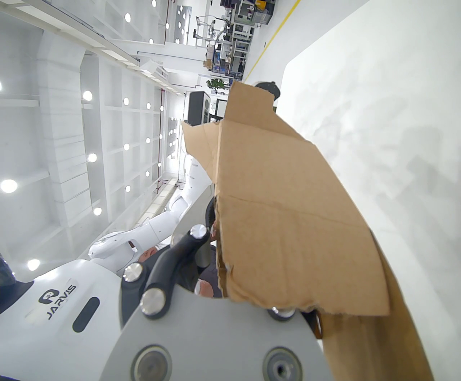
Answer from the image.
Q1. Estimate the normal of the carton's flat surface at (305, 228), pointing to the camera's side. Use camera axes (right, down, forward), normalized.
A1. (0.20, -0.60, -0.77)

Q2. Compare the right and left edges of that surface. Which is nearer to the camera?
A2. left

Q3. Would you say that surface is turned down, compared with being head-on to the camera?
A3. nope

